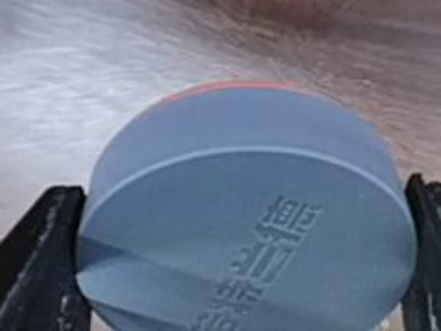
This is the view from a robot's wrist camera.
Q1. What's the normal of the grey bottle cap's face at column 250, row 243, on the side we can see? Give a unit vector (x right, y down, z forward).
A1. x=0.03, y=0.56, z=-0.83

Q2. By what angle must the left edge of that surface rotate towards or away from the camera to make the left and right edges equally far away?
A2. turn it 5 degrees away from the camera

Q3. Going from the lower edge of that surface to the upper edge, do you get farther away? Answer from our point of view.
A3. no

